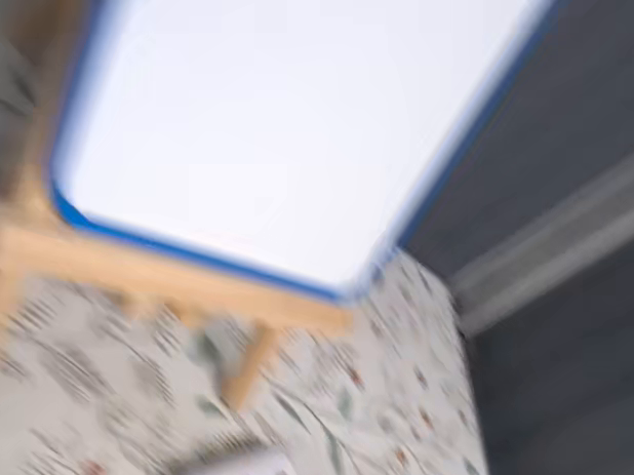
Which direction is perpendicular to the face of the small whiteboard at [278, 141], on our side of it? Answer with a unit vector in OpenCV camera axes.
x=0.58, y=0.54, z=-0.61

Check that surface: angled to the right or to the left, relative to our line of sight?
To the right

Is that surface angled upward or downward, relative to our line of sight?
Downward

